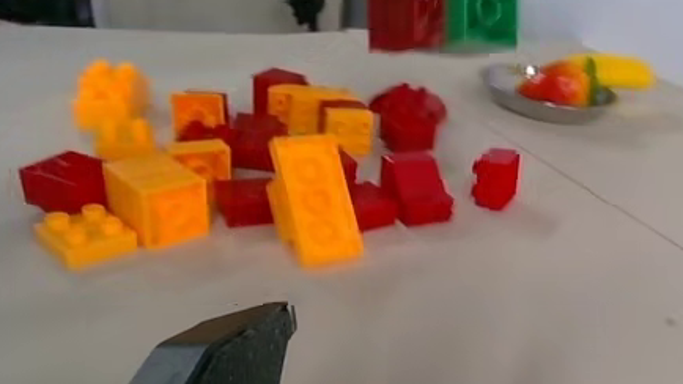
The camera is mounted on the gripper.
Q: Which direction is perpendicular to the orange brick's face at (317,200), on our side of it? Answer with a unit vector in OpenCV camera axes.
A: (0.35, -0.29, -0.89)
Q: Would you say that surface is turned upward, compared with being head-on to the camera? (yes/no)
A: Yes
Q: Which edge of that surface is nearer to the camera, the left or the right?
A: Left
